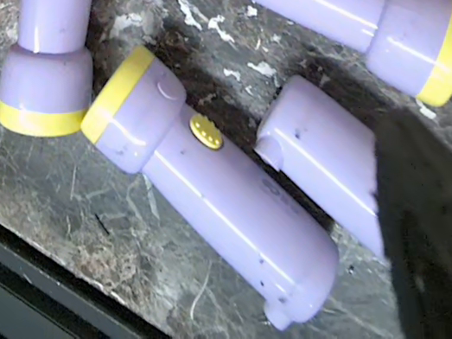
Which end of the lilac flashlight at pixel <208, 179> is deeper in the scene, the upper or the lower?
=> lower
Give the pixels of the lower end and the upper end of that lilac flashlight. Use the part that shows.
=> <324, 301> and <111, 77>
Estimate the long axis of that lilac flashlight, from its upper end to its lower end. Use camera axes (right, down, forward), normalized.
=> (0.75, 0.63, 0.21)
